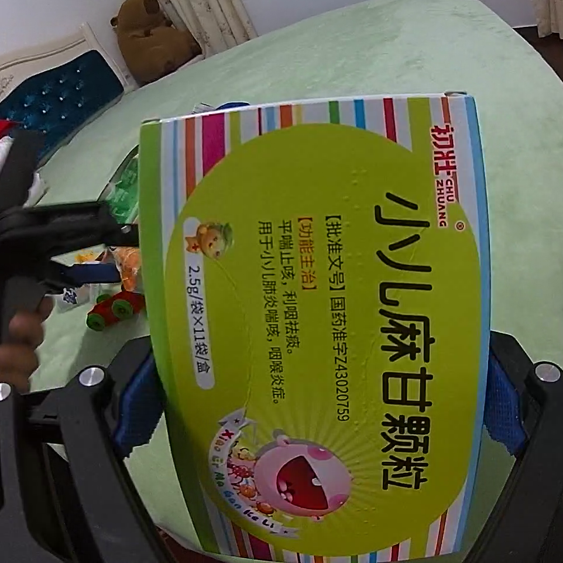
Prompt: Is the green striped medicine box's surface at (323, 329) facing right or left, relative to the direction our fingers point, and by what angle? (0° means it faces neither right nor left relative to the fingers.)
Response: left by 5°

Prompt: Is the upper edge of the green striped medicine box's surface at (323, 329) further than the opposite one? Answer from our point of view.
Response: no

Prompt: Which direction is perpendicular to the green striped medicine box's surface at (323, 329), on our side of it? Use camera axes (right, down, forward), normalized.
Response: (-0.19, 0.14, -0.97)

